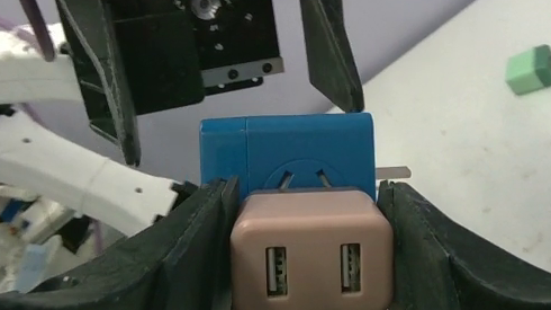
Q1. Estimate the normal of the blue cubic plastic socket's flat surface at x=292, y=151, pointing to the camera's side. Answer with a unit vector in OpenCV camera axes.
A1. x=0.00, y=0.04, z=-1.00

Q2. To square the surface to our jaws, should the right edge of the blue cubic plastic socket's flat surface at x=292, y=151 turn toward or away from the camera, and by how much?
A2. Turn it toward the camera by 5 degrees

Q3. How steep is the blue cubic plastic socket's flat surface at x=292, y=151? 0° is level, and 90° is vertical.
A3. 67 degrees

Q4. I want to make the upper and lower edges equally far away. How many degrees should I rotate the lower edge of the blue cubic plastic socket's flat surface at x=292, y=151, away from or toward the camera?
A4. Turn it toward the camera by 2 degrees

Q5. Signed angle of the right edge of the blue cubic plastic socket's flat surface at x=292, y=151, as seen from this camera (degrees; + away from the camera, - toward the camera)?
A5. 2

